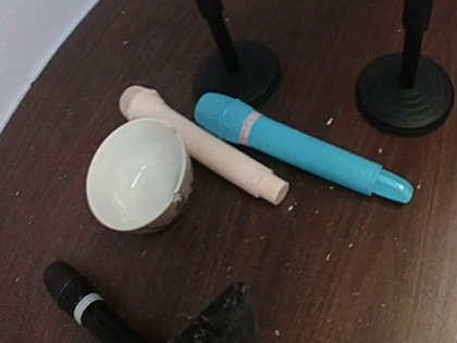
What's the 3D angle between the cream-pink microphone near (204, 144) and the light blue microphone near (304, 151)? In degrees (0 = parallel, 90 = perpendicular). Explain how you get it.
Ends: right (283, 199); left (128, 86)
Axis, left to right (right, down, forward): [0.74, 0.52, -0.42]
Other ends: right (412, 195); left (197, 104)
Other axis, left to right: [0.83, 0.40, -0.39]
Result: 9°.
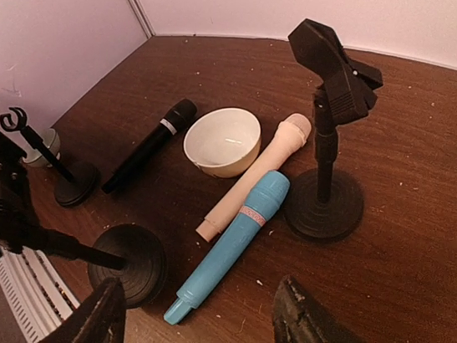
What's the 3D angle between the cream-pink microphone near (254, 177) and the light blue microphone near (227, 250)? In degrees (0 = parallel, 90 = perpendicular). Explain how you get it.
Ends: upper (306, 117); lower (201, 235)
Axis, lower to upper (right, down, forward): [0.67, -0.71, 0.23]
Other ends: upper (282, 174); lower (167, 321)
Other axis, lower to upper: [0.59, -0.77, 0.25]
Result: 5°.
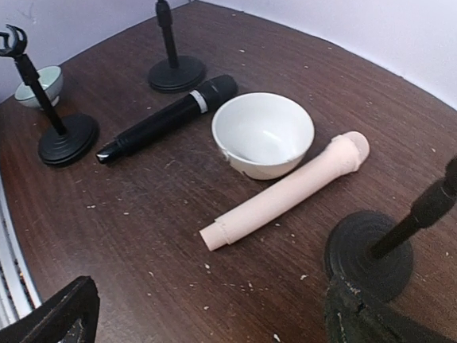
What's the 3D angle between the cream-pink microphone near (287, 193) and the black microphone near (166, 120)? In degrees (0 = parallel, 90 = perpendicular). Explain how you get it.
Ends: right (366, 138); left (205, 242)
Axis, left to right (right, down, forward): [0.86, -0.47, 0.20]
Other ends: right (235, 82); left (98, 160)
Other axis, left to right: [0.81, -0.53, 0.25]
Result: 5°.
